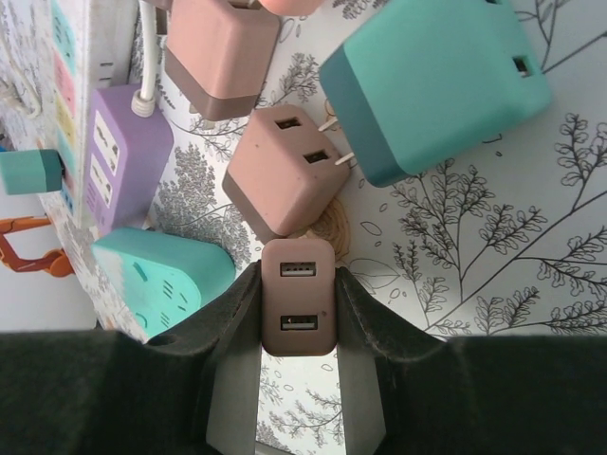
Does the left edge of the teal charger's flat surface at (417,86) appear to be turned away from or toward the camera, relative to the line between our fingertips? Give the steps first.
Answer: Normal (right, down, forward): x=-0.66, y=0.34, z=-0.67
Line between the fingertips: x=1.00, y=0.00, z=-0.01
Result: Away
